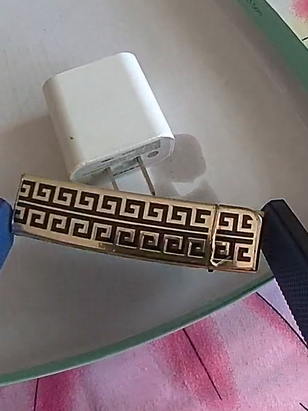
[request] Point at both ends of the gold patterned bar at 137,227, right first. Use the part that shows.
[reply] 261,243 and 15,201
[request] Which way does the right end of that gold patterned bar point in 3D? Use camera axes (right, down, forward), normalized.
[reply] x=0.98, y=0.16, z=-0.09
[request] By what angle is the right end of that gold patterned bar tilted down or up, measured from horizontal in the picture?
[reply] down by 10 deg
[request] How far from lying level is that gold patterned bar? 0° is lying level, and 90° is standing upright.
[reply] 3 deg
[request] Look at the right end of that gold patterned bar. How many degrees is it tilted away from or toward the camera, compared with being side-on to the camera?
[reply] toward the camera by 8 deg
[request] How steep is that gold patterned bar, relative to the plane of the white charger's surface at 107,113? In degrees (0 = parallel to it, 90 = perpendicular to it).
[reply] 5 deg
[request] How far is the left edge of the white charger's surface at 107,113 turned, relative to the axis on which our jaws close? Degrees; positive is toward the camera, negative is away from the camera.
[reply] -2
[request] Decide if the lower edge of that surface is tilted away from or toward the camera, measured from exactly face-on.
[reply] toward the camera
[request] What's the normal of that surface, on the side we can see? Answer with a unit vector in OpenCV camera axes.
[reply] x=0.03, y=-0.23, z=-0.97
